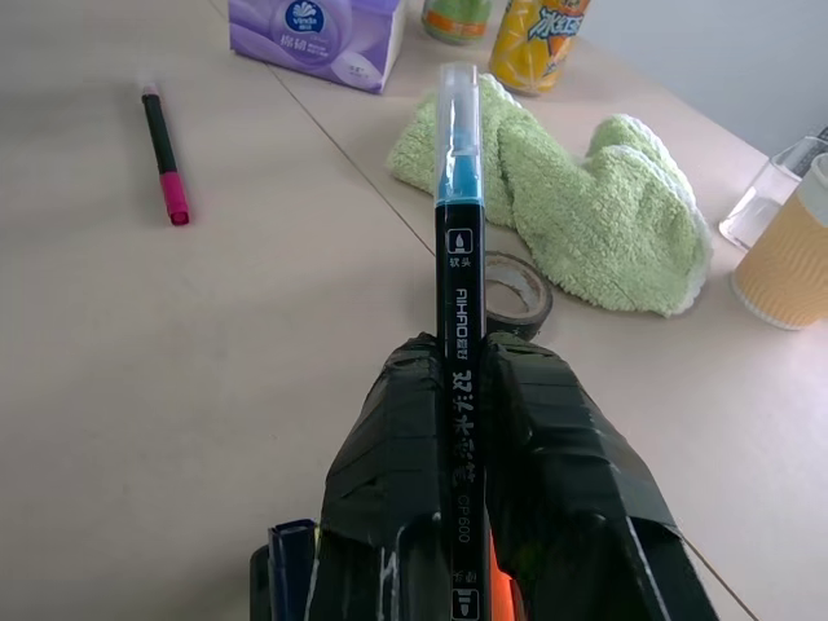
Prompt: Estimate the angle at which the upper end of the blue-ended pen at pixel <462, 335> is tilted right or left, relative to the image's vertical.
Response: Left by 2 degrees.

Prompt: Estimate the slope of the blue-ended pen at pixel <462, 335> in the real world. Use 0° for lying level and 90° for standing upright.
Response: 24 degrees.

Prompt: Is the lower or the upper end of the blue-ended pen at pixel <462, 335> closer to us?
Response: The lower end.

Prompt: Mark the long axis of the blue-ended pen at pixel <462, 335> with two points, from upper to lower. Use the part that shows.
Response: <454, 63> and <469, 620>

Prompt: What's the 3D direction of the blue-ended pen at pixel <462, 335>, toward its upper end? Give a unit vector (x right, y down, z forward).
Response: [0.00, -0.96, 0.29]

